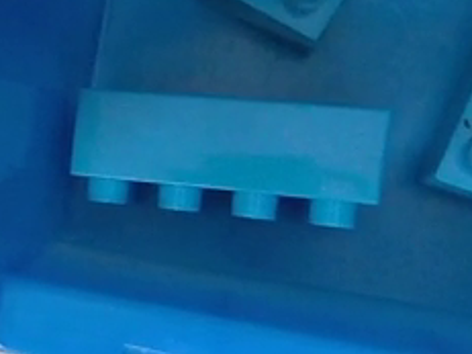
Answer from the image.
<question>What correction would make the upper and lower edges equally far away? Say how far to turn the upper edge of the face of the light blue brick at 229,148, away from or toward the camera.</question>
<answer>turn it toward the camera by 5 degrees</answer>
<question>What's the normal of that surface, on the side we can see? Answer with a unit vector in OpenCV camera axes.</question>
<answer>[0.01, -0.04, -1.00]</answer>
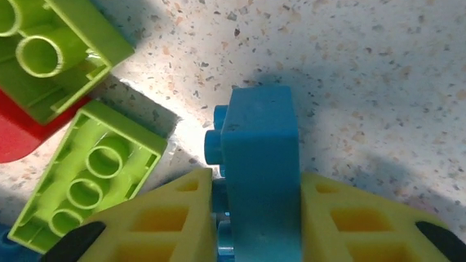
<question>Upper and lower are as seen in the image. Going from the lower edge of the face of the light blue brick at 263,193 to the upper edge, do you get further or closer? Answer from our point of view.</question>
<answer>closer</answer>
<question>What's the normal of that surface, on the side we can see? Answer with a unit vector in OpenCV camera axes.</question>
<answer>[-0.09, 0.46, -0.89]</answer>
